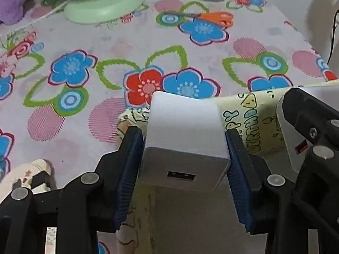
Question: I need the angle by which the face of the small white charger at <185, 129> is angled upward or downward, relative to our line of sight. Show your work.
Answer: Normal (right, down, forward): [0.18, -0.75, -0.64]
Result: upward by 49°

